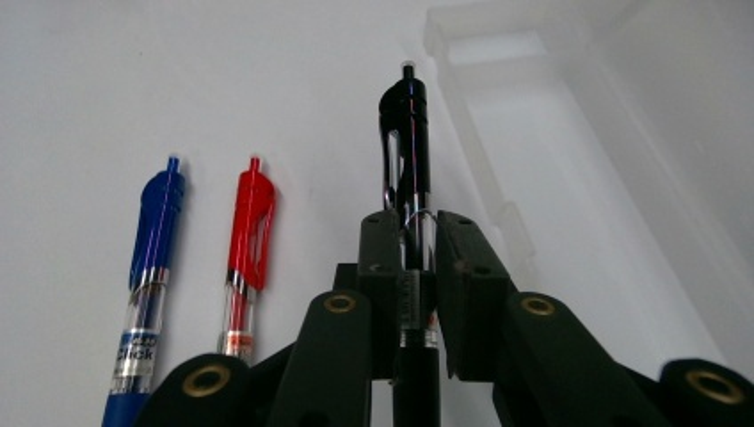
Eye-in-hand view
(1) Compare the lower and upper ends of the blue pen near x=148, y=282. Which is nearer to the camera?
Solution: the lower end
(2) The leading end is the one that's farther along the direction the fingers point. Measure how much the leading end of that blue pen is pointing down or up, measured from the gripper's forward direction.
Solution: up by 46 degrees
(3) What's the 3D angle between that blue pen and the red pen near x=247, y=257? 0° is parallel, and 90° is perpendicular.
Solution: 5 degrees
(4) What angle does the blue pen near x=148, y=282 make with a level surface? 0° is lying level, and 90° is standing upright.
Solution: 0 degrees
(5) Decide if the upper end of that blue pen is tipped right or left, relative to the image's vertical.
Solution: right
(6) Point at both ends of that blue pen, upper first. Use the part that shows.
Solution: x=169, y=156 and x=124, y=426
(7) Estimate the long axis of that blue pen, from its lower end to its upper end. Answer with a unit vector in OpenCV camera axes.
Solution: [-0.10, -0.89, 0.44]
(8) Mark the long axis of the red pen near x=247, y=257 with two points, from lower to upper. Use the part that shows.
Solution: x=233, y=363 and x=260, y=158
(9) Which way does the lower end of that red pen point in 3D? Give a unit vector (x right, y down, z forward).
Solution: [0.01, 0.90, -0.43]
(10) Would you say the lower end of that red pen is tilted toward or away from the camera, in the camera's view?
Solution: toward the camera
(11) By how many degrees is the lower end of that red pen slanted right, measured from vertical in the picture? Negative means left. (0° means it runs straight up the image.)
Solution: -8
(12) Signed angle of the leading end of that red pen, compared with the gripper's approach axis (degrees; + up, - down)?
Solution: 47
